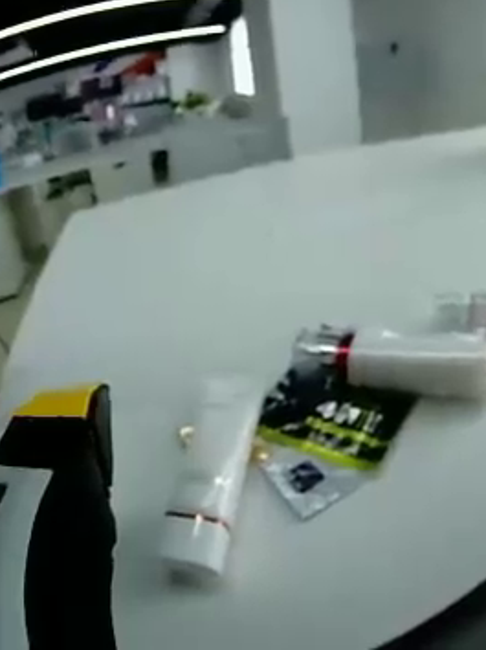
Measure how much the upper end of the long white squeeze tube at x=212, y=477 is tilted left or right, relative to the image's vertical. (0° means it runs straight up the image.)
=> right by 14°
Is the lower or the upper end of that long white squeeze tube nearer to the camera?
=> lower
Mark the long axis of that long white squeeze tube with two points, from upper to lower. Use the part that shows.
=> x=238, y=375 and x=187, y=575
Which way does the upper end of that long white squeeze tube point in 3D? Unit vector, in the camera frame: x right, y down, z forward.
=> [0.17, -0.53, 0.83]
